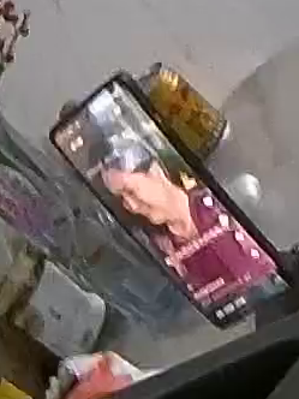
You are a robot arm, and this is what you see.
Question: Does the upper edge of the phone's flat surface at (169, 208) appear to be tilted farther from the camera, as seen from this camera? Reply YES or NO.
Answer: NO

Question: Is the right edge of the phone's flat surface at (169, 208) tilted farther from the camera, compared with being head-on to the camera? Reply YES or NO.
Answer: NO

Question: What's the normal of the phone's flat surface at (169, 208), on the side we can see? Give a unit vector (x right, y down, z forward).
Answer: (-0.36, 0.53, -0.77)

